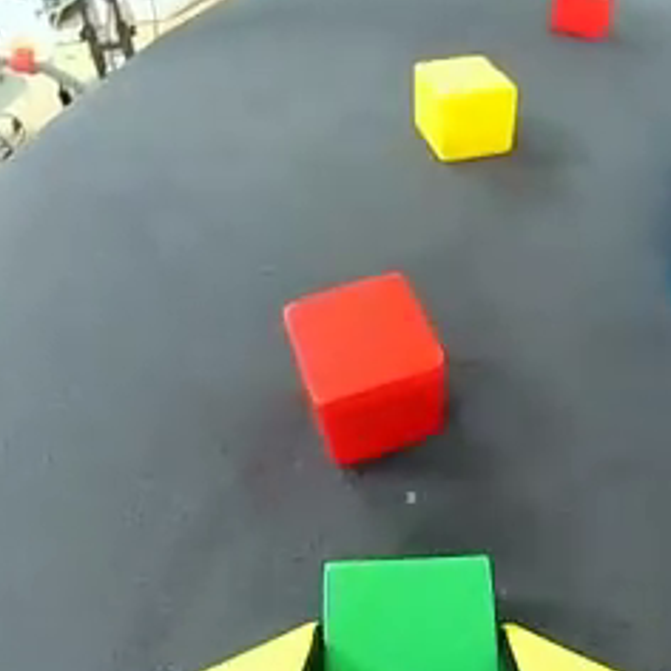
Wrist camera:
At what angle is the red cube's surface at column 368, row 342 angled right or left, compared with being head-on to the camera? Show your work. Normal (right, down, forward): [-0.11, -0.59, -0.80]
Result: 4° left.
